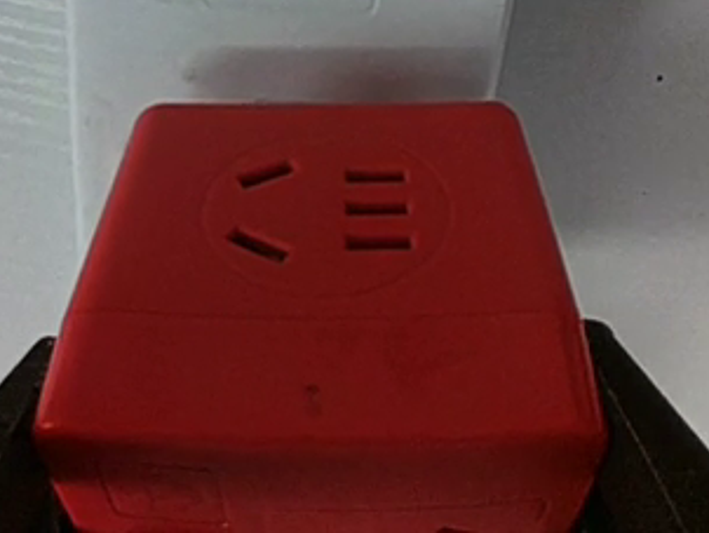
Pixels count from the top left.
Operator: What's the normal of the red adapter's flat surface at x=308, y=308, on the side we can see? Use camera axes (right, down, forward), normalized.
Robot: [0.03, -0.69, -0.72]
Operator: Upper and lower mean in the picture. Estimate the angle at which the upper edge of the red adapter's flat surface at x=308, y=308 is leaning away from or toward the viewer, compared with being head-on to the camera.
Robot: away by 41 deg
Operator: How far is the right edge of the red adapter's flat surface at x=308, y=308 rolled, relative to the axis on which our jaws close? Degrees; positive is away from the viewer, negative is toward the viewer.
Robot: 1
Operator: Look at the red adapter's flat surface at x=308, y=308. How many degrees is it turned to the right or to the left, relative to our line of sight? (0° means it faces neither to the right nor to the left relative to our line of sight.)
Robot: 0 deg
